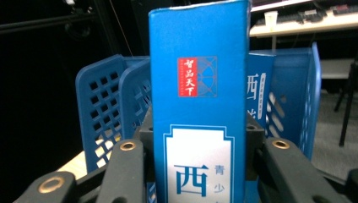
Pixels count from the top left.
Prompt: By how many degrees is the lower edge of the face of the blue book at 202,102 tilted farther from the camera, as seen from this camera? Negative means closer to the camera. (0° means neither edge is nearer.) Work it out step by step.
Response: Normal (right, down, forward): x=-0.18, y=0.13, z=-0.98
Result: 8

